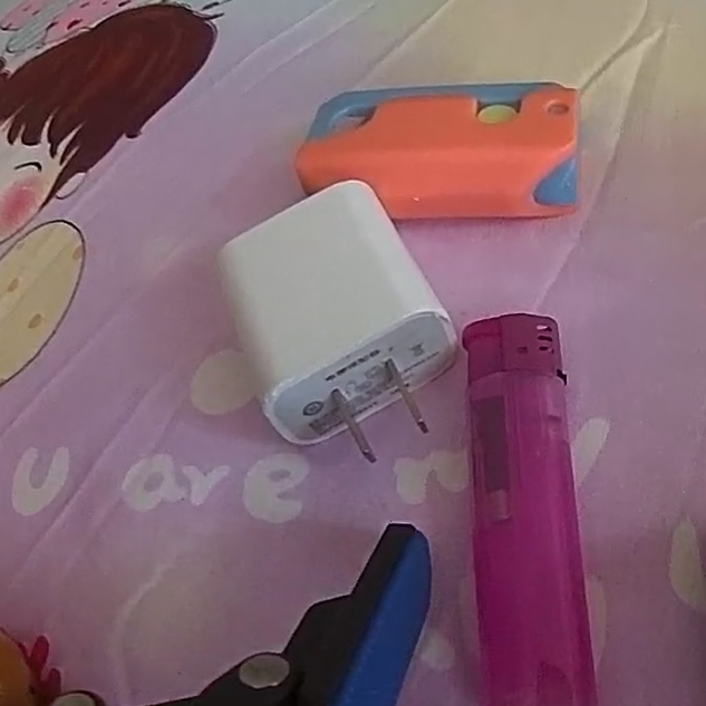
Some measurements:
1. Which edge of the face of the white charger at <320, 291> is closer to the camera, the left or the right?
Right
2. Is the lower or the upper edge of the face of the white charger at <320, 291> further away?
Upper
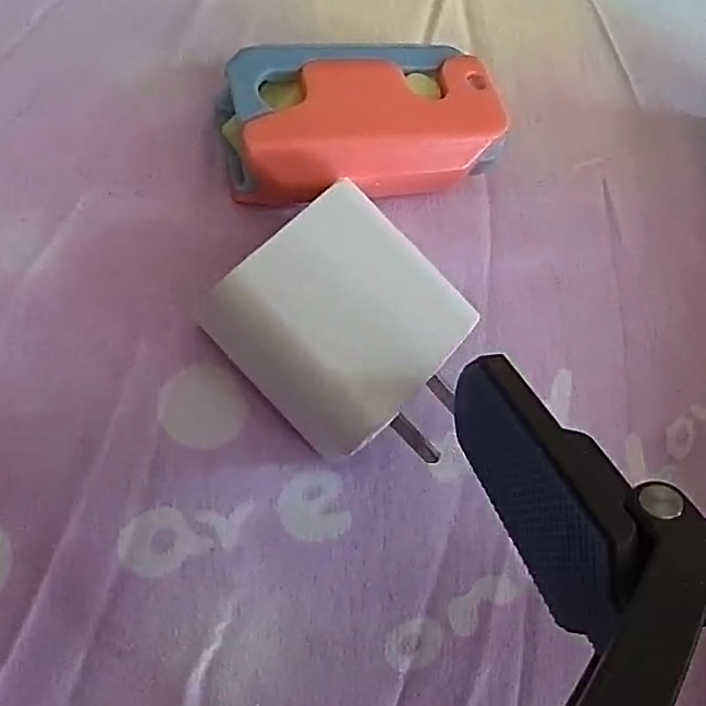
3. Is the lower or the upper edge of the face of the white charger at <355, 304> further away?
Upper
